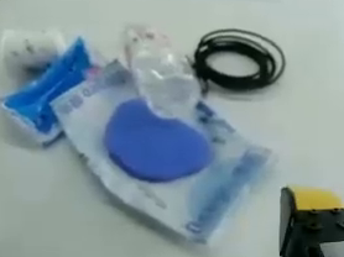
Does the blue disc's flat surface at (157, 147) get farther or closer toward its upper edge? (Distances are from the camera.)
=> Farther
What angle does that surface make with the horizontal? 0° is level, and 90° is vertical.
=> 2 degrees
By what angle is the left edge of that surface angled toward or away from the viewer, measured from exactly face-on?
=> Away from the viewer by 3 degrees
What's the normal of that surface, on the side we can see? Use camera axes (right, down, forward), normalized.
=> x=-0.01, y=-0.63, z=-0.78
